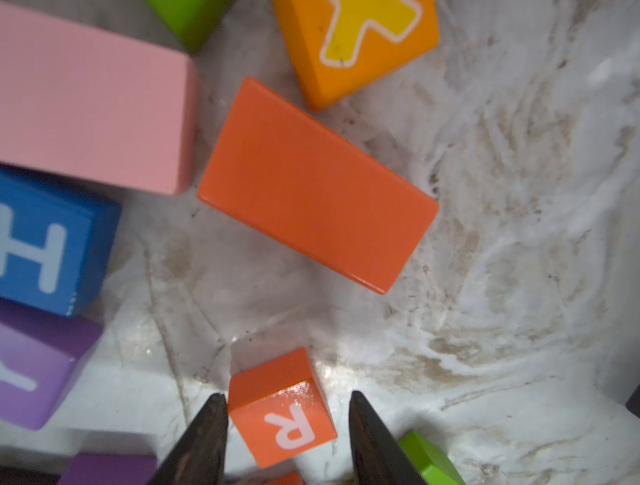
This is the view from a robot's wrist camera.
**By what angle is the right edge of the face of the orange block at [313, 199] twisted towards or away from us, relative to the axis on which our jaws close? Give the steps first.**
Normal (right, down, forward): [0.20, 0.32, -0.92]
Line between the fingertips: [0.99, 0.00, 0.11]
Result: 5 degrees away.

